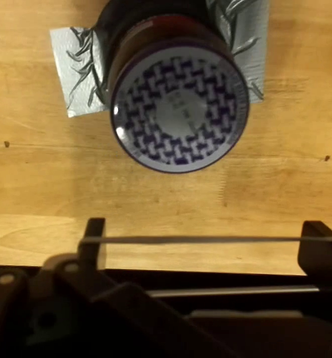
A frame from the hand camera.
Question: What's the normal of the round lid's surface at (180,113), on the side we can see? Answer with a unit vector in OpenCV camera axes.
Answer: (0.00, 0.50, -0.87)

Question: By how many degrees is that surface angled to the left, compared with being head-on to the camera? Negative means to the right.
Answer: -2

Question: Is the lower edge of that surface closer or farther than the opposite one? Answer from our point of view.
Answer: farther

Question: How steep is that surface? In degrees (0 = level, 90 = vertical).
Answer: 5°

